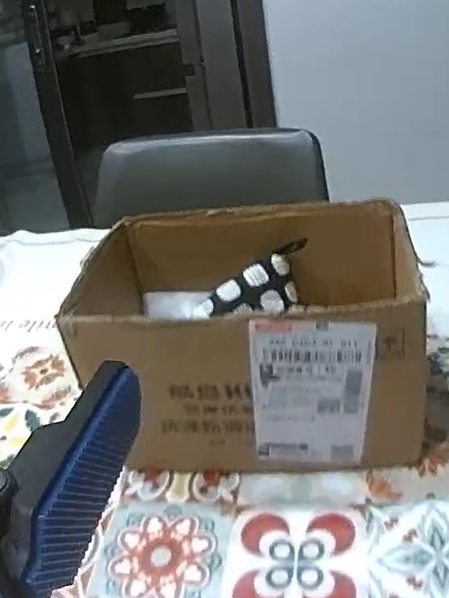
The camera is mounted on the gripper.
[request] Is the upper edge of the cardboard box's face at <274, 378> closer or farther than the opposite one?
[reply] Closer
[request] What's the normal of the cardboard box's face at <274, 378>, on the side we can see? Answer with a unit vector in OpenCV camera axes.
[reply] x=-0.16, y=0.57, z=-0.81
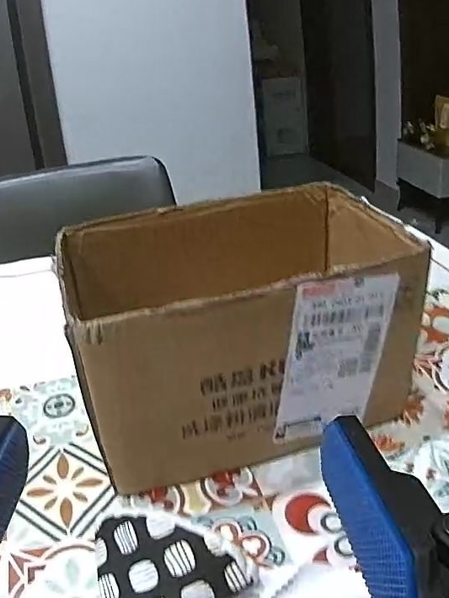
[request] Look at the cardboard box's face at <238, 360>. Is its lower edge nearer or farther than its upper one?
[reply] Farther
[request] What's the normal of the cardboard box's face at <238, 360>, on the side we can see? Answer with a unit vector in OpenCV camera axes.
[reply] x=0.31, y=0.48, z=-0.82
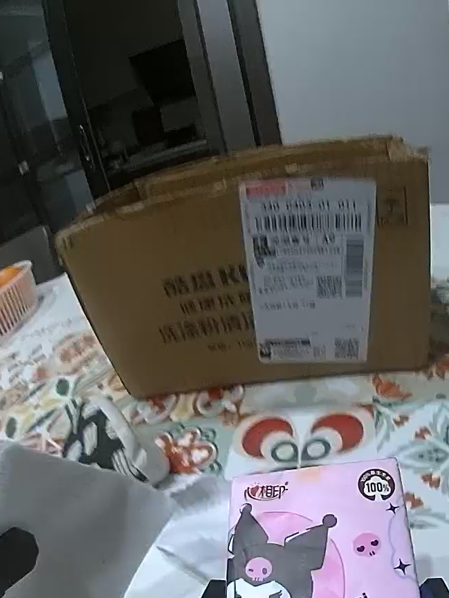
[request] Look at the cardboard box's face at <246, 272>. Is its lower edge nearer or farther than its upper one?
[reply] Farther
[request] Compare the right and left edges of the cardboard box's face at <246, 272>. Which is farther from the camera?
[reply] Left
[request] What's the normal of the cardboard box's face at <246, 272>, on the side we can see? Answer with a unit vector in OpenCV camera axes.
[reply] x=-0.18, y=0.48, z=-0.86
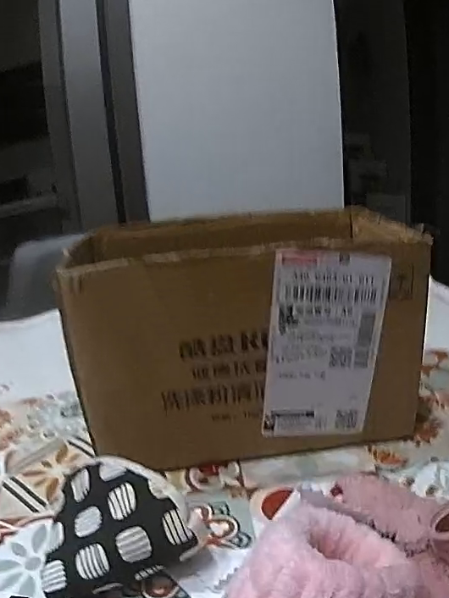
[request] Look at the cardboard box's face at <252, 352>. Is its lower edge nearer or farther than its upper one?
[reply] Farther
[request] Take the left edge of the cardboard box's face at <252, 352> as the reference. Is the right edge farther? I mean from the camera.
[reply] Yes
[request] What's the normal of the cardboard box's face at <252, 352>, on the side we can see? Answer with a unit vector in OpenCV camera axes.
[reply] x=0.11, y=0.30, z=-0.95
